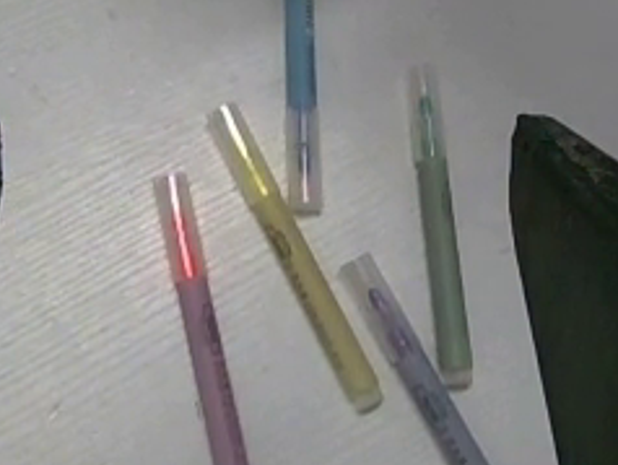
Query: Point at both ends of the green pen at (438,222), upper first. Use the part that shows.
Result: (419,66) and (458,388)
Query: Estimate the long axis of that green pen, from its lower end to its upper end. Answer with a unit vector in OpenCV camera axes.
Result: x=-0.07, y=-0.98, z=0.21
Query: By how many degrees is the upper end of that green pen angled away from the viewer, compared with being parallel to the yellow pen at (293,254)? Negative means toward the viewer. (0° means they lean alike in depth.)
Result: 7
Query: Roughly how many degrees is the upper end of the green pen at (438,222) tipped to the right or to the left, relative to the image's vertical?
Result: to the left by 7 degrees
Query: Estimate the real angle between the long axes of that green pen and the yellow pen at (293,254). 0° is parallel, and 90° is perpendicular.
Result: 24 degrees
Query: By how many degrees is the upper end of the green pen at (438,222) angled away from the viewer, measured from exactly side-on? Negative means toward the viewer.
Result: 12
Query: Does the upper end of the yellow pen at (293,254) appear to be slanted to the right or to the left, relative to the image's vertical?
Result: to the left
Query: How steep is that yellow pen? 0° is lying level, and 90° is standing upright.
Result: 1 degree
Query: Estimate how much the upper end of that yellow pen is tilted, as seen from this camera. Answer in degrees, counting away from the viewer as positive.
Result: 8
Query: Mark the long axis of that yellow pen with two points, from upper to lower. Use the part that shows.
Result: (218,108) and (373,408)
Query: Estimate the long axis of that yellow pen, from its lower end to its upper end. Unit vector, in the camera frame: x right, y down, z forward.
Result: x=-0.47, y=-0.87, z=0.14
